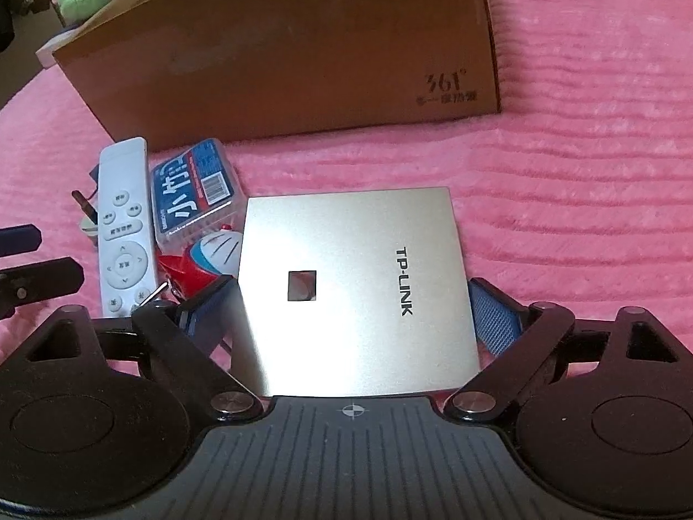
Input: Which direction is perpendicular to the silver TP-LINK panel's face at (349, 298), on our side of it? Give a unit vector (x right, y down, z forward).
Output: [-0.05, -0.46, -0.89]
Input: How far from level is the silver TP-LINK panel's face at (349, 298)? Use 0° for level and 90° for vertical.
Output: 14 deg
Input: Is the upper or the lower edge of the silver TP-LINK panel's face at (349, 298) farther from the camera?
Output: the upper edge
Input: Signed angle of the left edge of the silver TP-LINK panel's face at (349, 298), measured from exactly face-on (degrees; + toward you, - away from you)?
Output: -3
